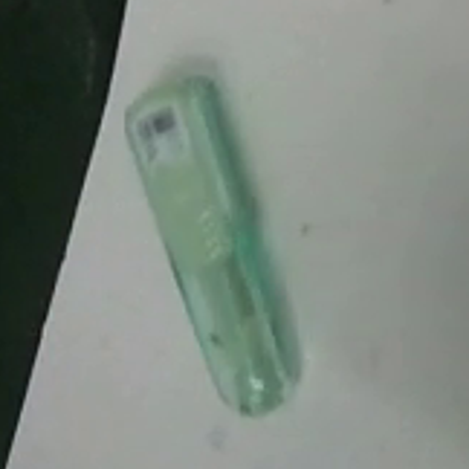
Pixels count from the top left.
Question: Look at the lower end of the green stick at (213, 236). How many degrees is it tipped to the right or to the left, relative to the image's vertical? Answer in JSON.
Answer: {"direction": "right", "degrees": 19}

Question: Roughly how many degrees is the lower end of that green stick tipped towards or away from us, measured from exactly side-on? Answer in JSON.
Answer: {"direction": "towards", "degrees": 1}

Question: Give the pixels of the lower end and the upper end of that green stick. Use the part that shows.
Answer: (273, 409) and (157, 75)

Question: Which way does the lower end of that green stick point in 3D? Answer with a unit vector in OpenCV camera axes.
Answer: (0.37, 0.93, -0.01)

